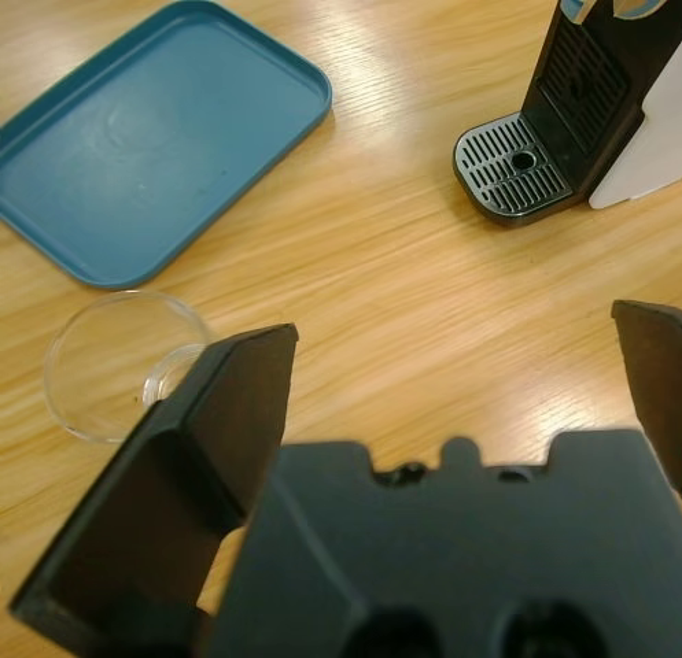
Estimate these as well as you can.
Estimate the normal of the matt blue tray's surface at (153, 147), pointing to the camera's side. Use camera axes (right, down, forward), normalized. x=-0.10, y=-0.31, z=-0.95
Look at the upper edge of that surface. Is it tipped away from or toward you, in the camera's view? Away
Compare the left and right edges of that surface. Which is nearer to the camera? Right
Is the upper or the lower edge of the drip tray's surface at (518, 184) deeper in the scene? Upper
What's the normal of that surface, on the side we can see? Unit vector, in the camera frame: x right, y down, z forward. x=-0.12, y=-0.29, z=-0.95
